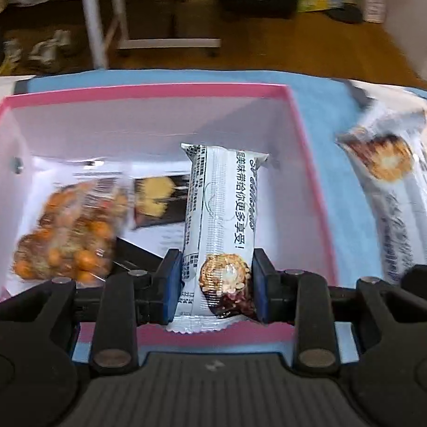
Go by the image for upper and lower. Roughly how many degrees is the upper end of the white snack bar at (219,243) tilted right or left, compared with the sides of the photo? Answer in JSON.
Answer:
{"direction": "right", "degrees": 7}
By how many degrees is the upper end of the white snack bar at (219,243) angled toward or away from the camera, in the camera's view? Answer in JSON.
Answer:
{"direction": "away", "degrees": 21}
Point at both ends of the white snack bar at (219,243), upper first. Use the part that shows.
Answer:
(230,148) and (207,337)
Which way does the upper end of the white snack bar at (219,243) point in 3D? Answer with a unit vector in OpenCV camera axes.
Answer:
(0.12, -0.90, 0.42)
